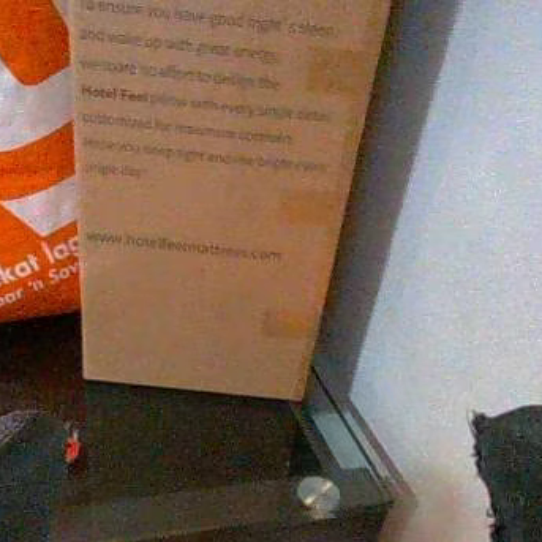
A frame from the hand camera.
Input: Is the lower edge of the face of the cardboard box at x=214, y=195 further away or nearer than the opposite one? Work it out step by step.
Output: Normal (right, down, forward): x=0.03, y=0.47, z=-0.88
Result: Further away.
